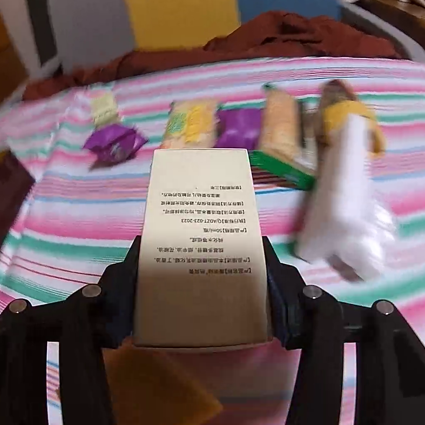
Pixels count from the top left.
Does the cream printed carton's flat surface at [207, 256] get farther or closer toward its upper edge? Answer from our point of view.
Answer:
farther
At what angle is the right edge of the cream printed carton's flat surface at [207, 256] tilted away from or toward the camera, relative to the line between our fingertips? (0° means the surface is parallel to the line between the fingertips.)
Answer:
0°
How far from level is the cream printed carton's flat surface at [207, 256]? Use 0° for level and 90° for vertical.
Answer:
11°
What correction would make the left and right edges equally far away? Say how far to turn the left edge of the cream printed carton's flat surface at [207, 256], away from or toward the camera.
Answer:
turn it 2° away from the camera
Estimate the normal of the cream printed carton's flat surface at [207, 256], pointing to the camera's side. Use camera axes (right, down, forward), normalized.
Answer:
[0.04, -0.53, -0.85]
